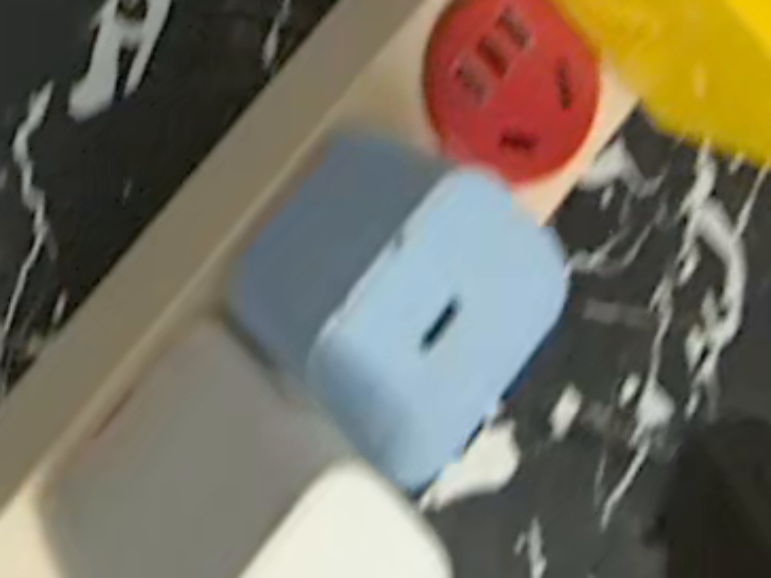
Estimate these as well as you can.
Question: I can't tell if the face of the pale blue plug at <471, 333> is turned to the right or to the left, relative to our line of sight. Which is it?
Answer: Right.

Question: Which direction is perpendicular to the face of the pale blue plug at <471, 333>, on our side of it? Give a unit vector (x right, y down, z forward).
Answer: (0.40, 0.23, -0.89)

